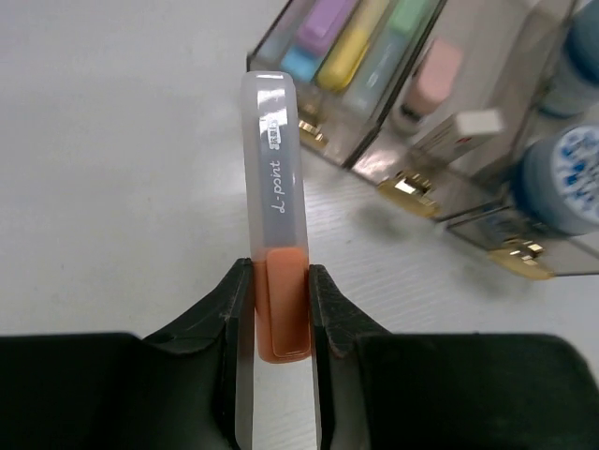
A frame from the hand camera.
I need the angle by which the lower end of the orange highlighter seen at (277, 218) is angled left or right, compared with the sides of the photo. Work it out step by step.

Ends: lower (287, 362); upper (267, 71)
Result: 4 degrees right

